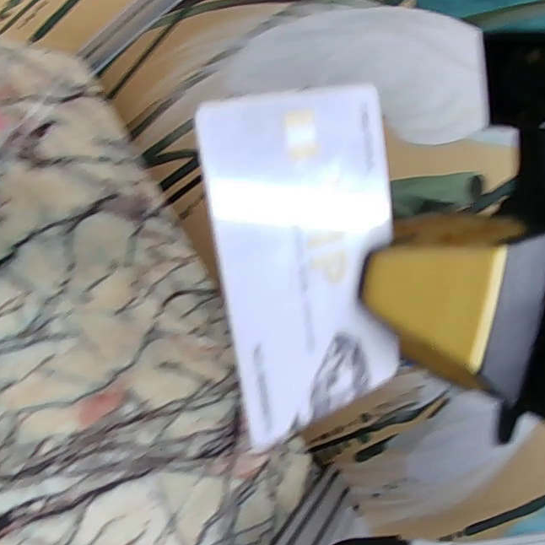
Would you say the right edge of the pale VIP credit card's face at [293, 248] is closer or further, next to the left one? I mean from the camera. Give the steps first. Normal (right, down, forward): x=0.57, y=0.16, z=-0.80
Result: further
